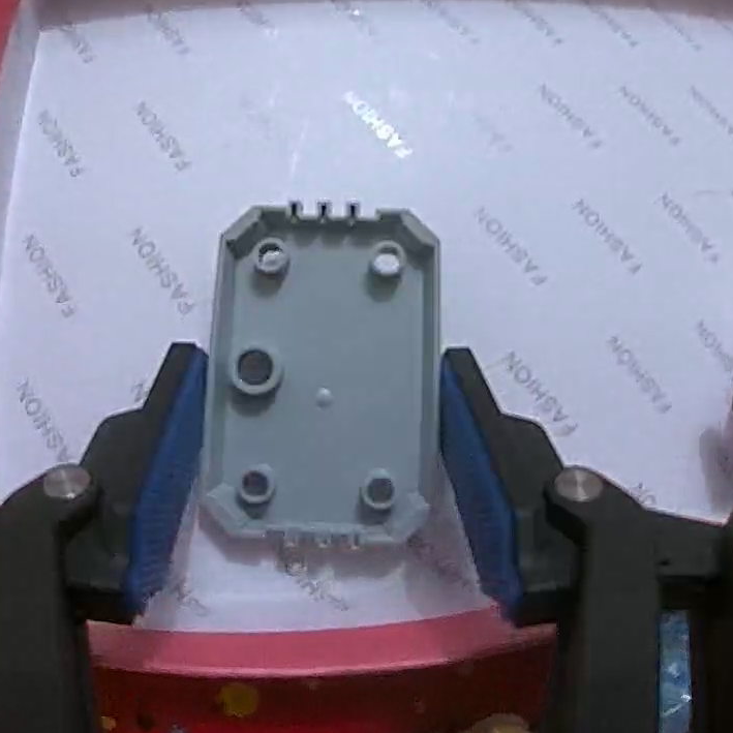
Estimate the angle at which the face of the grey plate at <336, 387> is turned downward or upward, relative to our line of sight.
Up by 4°.
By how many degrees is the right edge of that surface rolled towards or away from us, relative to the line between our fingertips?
0°.
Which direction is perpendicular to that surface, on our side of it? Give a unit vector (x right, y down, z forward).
(0.08, -0.10, -0.99)
